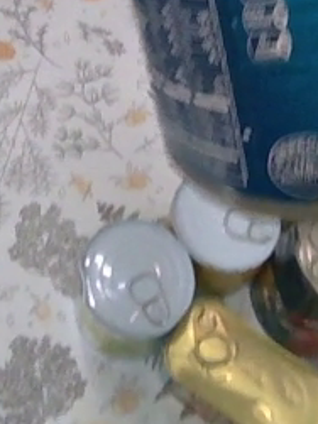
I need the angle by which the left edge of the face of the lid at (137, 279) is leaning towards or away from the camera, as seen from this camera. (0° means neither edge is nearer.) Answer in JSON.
{"direction": "towards", "degrees": 6}
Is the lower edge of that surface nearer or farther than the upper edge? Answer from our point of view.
nearer
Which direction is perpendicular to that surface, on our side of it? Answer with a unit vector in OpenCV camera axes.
(0.12, -0.32, -0.94)
